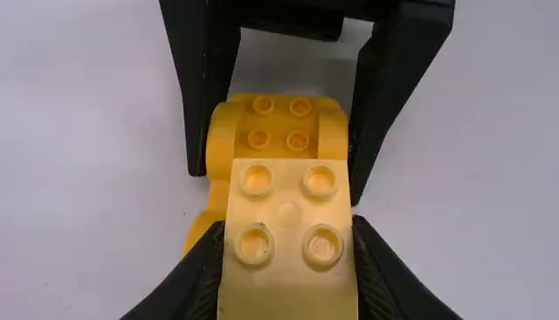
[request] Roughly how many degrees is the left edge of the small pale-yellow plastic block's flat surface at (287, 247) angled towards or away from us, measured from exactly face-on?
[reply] 0°
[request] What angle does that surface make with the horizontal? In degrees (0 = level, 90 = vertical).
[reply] 1°
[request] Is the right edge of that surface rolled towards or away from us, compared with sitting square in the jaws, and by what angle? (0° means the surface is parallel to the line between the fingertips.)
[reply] 0°
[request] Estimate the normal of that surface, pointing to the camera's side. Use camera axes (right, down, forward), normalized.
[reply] x=-0.02, y=-0.34, z=-0.94
